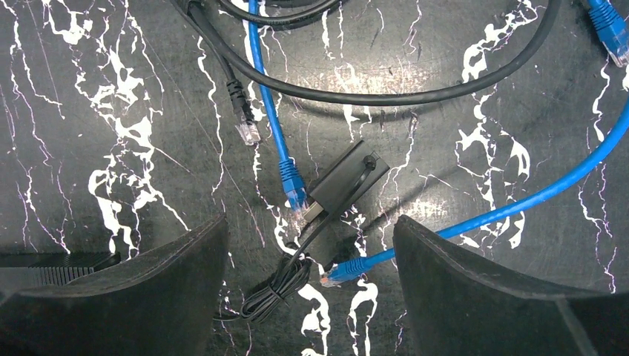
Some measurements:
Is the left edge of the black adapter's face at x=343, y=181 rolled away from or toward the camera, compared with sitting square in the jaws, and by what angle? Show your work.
Normal (right, down, forward): [-0.11, 0.06, -0.99]
Line between the fingertips: [1.00, -0.01, 0.01]
Result: 7 degrees away

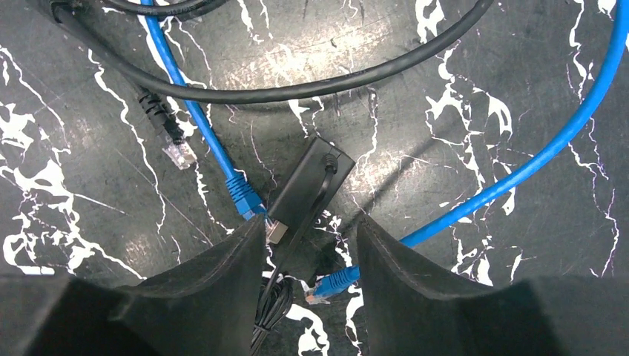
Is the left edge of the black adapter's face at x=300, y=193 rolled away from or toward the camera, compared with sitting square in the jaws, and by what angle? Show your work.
Normal (right, down, forward): [0.02, 0.20, -0.98]
Line between the fingertips: [1.00, -0.01, 0.01]
Result: 1 degree toward

